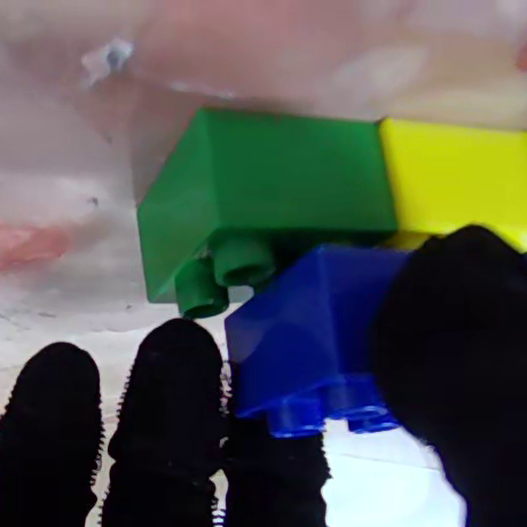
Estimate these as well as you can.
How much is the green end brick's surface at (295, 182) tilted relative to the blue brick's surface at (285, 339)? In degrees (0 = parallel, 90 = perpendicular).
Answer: 87°
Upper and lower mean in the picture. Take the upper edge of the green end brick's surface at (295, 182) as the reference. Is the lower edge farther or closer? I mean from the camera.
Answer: Closer
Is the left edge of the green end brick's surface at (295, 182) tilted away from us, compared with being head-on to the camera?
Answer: No
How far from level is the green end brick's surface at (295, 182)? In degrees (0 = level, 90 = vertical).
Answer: 85°
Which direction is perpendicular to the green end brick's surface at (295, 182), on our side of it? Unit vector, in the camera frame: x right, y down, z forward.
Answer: [0.47, -0.33, -0.81]
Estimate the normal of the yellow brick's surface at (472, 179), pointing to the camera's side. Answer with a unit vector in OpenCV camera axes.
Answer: [0.44, -0.35, -0.83]
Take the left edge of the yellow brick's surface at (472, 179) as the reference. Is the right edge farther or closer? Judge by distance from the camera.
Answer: Farther
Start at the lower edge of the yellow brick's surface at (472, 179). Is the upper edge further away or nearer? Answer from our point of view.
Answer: Further away
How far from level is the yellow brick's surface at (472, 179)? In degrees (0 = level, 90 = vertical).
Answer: 86°
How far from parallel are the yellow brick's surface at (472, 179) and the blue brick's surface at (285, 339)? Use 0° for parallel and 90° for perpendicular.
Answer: 85°
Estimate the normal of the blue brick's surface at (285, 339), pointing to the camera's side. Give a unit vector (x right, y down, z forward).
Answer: [-0.85, -0.13, -0.51]
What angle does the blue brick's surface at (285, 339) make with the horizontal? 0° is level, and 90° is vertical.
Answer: 86°
